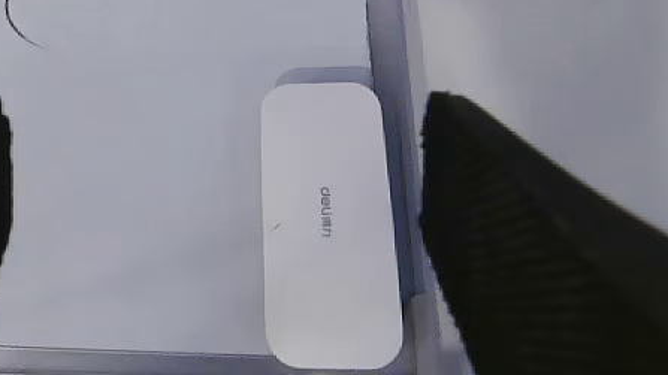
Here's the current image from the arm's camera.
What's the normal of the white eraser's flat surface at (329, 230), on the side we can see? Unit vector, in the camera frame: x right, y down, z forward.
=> x=0.02, y=-0.26, z=-0.97
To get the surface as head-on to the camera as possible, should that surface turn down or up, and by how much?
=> turn it down by 12 deg
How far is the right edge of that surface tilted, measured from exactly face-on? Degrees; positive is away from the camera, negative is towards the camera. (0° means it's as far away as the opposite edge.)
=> 1
